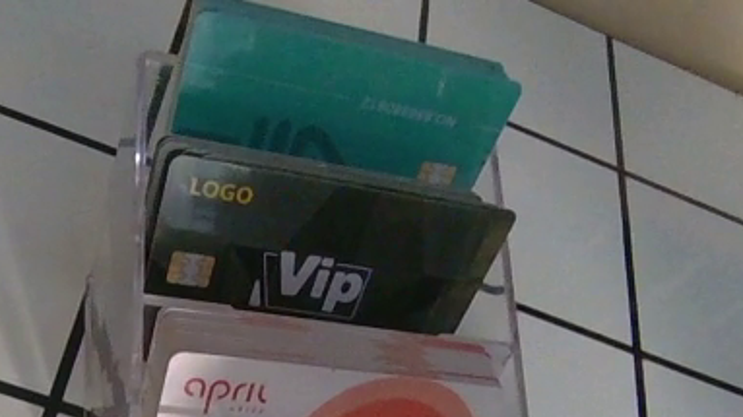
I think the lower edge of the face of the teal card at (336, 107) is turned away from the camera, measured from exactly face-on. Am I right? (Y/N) Y
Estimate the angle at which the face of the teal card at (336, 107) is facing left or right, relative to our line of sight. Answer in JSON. {"direction": "right", "degrees": 19}
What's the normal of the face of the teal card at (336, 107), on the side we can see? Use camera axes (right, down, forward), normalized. (0.34, 0.42, -0.84)
